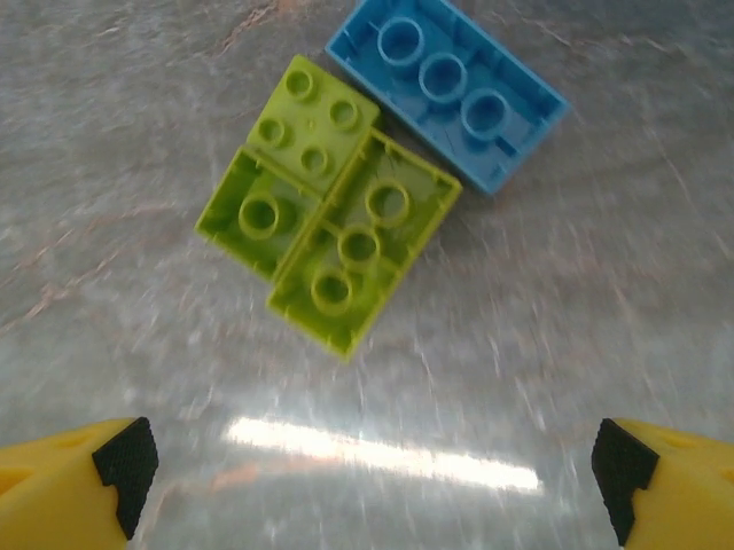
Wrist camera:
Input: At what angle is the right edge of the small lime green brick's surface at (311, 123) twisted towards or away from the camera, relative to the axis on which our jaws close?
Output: 10 deg towards the camera
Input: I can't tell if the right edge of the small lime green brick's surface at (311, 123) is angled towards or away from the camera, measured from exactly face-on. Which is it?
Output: towards the camera
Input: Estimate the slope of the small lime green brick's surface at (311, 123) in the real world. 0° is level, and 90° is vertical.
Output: 2 deg
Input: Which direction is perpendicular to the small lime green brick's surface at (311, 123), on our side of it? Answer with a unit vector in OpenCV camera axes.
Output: x=-0.19, y=0.08, z=-0.98
